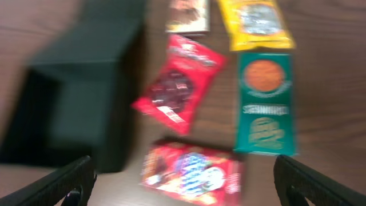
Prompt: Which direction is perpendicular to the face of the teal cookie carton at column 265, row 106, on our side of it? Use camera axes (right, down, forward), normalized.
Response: x=-0.17, y=-0.30, z=-0.94

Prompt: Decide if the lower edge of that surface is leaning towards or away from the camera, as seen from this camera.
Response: towards the camera

